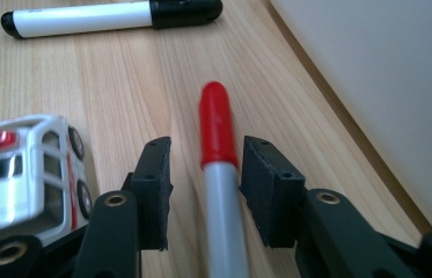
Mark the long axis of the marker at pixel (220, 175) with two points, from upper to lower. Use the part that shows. (211, 82) and (230, 277)
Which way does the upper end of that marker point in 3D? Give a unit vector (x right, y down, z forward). [-0.08, -0.90, 0.43]
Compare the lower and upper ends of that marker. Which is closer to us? lower
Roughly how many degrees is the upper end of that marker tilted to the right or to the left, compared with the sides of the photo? 6 degrees left
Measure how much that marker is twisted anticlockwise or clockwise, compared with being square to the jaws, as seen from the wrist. 3 degrees anticlockwise
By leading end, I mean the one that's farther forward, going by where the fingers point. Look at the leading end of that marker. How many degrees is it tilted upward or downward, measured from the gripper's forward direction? 46 degrees up
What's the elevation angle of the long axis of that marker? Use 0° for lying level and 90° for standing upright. 1 degree
